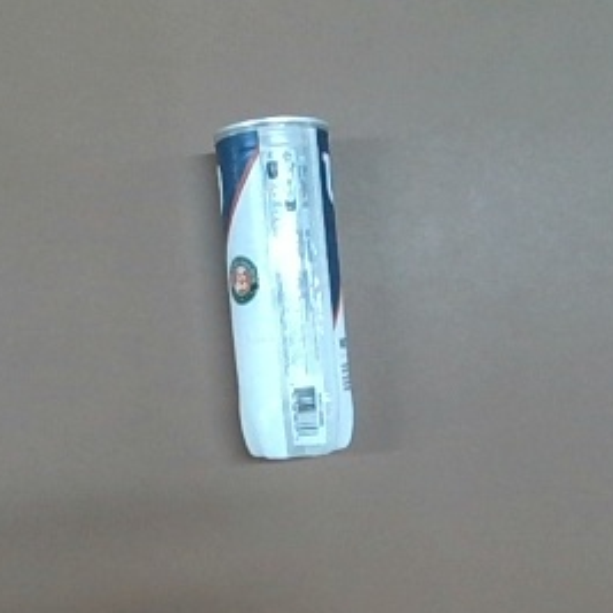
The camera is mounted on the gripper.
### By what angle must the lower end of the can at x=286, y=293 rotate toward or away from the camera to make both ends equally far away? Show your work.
Ends: lower x=300, y=457; upper x=270, y=118
Axis, upper to lower (right, down, forward): [0.09, 0.99, -0.05]
Result: turn it away from the camera by 4 degrees

